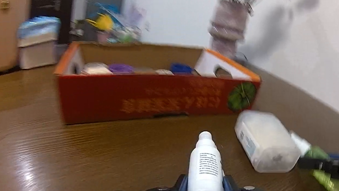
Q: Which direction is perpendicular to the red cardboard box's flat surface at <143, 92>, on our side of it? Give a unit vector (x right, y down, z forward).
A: x=0.32, y=0.46, z=-0.83
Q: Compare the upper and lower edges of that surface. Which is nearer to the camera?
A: The upper edge
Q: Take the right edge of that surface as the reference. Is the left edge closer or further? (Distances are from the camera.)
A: Closer
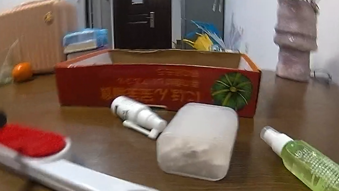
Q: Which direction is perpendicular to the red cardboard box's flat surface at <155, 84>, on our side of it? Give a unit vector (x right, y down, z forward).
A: x=-0.17, y=0.33, z=-0.93
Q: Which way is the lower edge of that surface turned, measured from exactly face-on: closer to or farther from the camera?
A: Farther from the camera
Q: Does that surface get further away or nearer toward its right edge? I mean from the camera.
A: Nearer
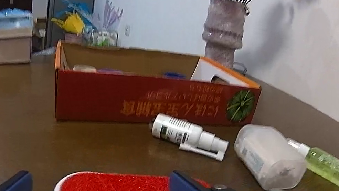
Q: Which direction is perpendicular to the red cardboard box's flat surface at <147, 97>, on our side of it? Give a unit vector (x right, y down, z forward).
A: x=0.37, y=0.40, z=-0.84
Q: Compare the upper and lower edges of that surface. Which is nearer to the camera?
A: The upper edge
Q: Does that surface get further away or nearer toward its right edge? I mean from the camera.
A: Further away
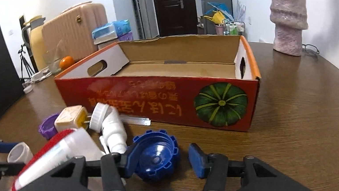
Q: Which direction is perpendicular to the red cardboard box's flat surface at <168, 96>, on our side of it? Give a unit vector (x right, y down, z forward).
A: x=-0.32, y=0.55, z=-0.78
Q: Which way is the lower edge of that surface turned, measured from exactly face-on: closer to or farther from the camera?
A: Farther from the camera
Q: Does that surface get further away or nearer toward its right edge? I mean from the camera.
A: Nearer
